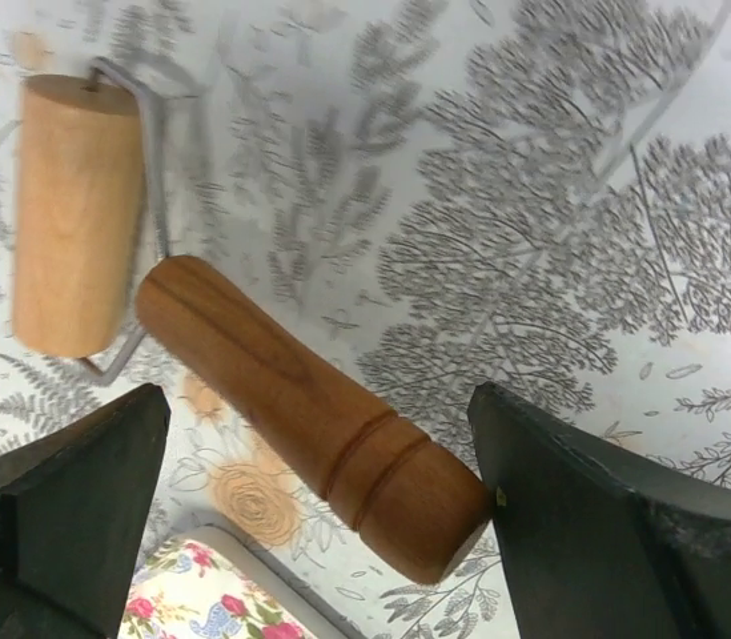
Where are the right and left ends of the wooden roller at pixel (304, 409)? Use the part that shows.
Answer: (464, 554) and (151, 270)
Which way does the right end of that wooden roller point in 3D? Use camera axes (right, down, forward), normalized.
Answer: x=0.73, y=0.55, z=-0.41
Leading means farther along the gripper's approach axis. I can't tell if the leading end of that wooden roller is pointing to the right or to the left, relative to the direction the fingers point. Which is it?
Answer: left
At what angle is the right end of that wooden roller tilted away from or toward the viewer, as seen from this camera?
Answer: 26 degrees toward
